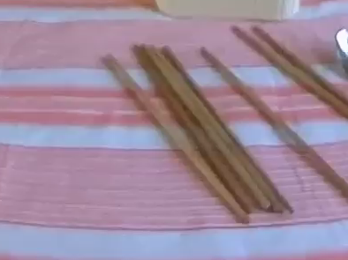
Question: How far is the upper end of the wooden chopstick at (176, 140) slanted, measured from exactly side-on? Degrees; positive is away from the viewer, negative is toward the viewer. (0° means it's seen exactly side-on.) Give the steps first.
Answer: Ends: upper (105, 55); lower (249, 222)
Axis, lower to upper (right, down, forward): (-0.51, -0.60, 0.61)
Result: 39

